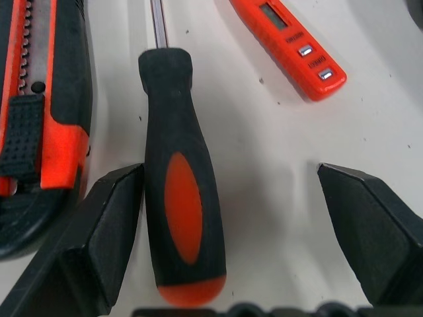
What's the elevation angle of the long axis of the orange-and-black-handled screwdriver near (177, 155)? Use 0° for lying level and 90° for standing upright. 5°
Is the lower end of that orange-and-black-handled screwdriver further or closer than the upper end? closer
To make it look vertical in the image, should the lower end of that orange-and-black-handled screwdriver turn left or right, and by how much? turn it 7° left
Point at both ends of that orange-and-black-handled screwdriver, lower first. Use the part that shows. (197, 305) and (158, 0)
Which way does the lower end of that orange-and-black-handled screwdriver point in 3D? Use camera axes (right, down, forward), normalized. (0.16, 0.92, -0.36)
